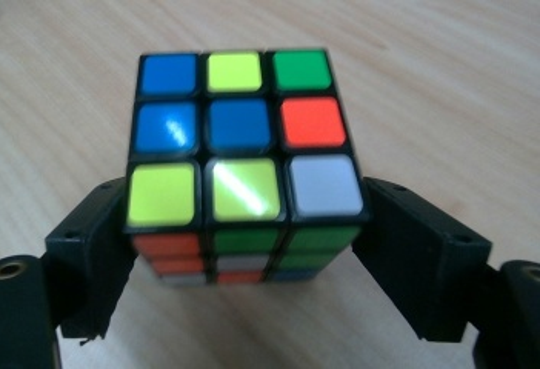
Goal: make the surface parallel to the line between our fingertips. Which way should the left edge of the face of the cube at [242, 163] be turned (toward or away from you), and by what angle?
Turn it 1 degree toward me.
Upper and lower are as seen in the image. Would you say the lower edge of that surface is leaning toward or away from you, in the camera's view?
Toward me.
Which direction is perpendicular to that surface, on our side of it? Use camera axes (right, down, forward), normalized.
x=0.15, y=-0.47, z=-0.87
